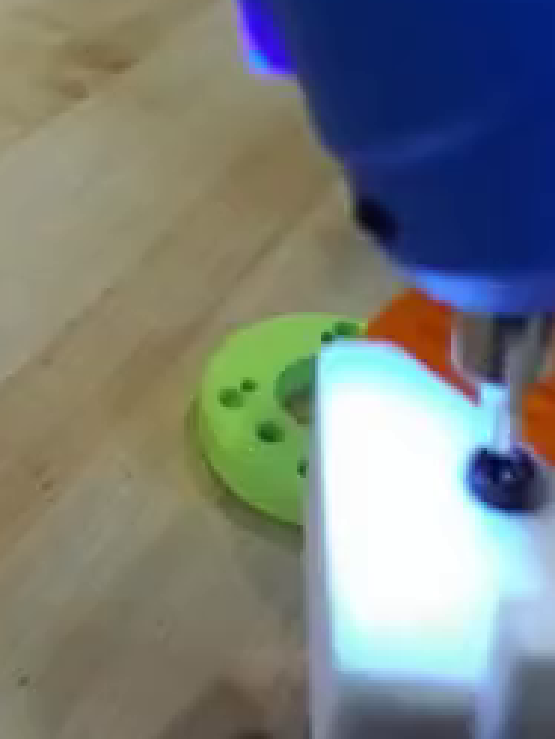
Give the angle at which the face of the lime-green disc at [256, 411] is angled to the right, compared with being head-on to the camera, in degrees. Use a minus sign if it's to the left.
8

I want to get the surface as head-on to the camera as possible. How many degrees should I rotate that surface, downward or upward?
Turn it 43° downward.

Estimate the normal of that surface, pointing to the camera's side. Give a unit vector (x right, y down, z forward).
[0.11, -0.70, -0.70]

